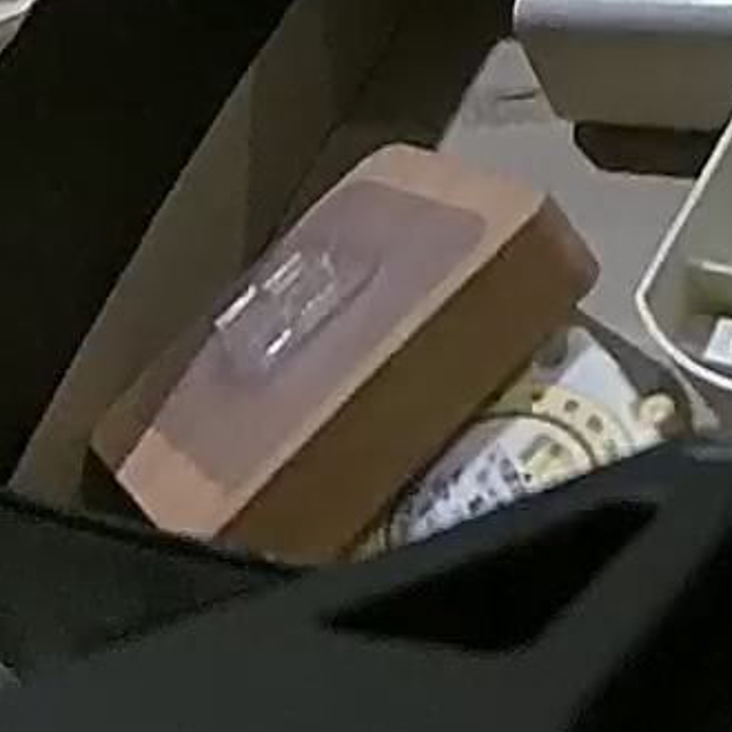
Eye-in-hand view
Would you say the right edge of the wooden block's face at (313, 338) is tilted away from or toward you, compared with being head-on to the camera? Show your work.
Normal (right, down, forward): (-0.56, -0.64, -0.53)
Result: toward me

